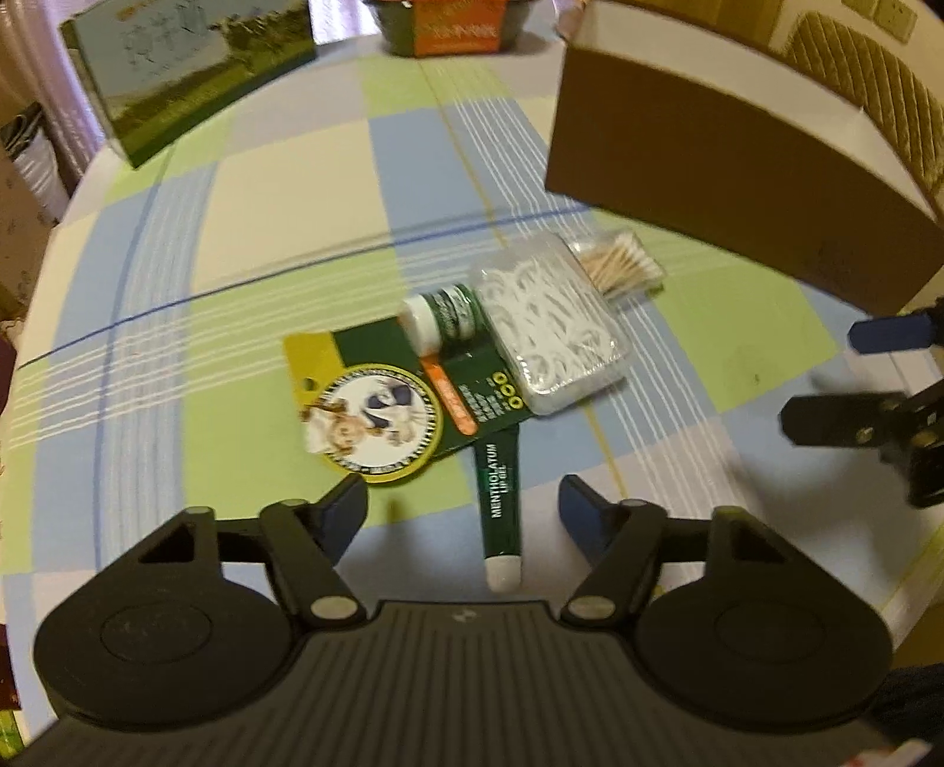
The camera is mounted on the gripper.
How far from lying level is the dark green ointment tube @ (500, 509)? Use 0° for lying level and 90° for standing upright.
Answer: 6 deg.
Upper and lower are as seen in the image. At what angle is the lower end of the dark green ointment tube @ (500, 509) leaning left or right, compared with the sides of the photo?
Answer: 3 deg right.
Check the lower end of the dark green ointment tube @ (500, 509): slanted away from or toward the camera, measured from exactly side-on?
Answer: Toward.
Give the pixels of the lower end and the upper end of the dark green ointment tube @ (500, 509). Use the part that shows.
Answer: (503, 592) and (496, 426)
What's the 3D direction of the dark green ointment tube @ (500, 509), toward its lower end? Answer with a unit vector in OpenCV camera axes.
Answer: (0.02, 0.84, -0.54)
